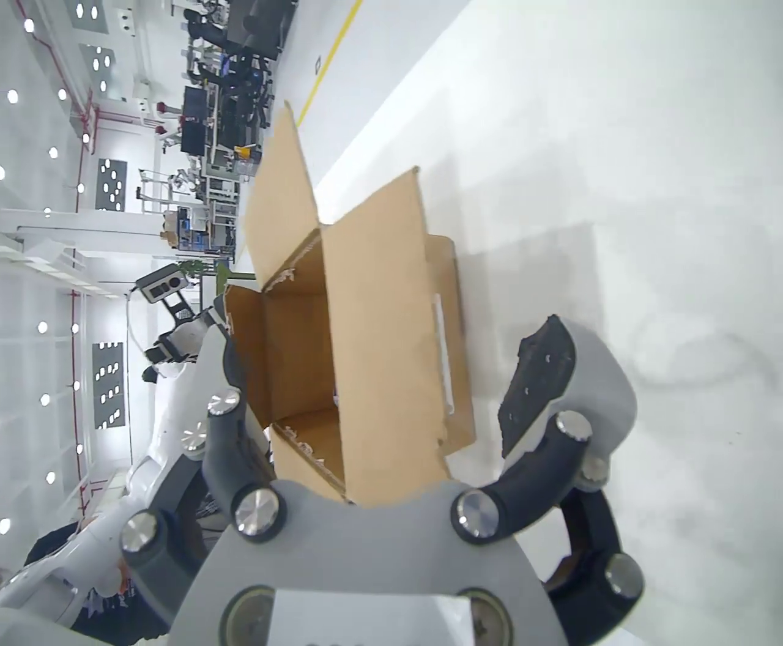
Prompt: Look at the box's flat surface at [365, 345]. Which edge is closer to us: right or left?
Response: The right edge.

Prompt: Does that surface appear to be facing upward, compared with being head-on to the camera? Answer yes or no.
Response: No.

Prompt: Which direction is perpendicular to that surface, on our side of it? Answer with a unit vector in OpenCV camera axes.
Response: [-0.80, 0.12, -0.59]

